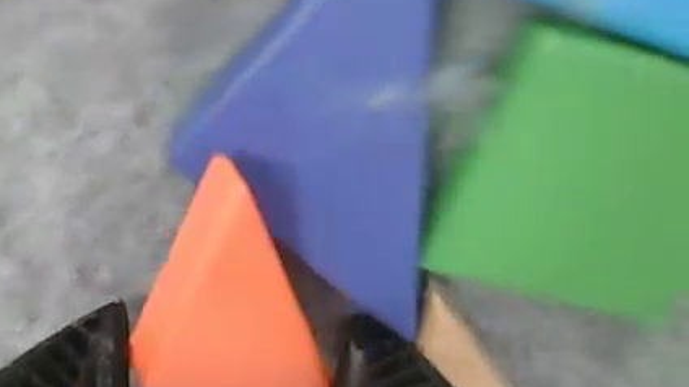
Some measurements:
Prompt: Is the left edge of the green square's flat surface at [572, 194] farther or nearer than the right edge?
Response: nearer

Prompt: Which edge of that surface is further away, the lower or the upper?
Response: lower

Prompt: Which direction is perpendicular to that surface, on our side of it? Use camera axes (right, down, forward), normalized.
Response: x=0.08, y=0.46, z=-0.89

